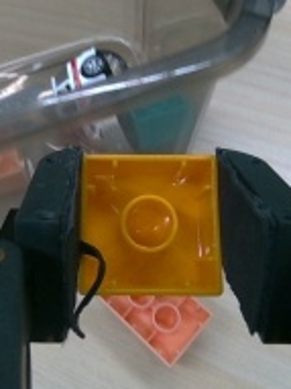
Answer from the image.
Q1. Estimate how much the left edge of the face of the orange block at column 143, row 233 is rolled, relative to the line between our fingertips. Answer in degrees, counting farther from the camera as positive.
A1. 3

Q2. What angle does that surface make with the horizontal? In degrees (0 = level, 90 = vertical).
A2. 19°

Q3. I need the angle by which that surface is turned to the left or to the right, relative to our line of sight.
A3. to the right by 2°

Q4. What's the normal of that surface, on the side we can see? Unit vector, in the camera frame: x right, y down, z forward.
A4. (0.04, -0.06, -1.00)

